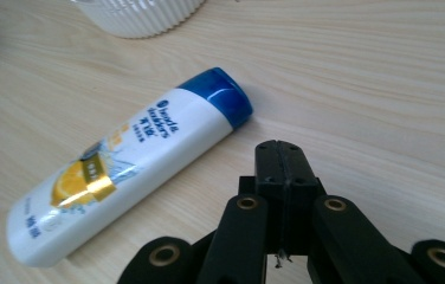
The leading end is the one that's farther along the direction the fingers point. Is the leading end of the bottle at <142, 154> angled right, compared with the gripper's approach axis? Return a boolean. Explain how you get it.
Ends: right <237, 84>; left <9, 252>
Axis, left to right (right, down, forward): [0.80, -0.60, 0.03]
Fingers: [0.10, -0.29, 0.95]
Result: true
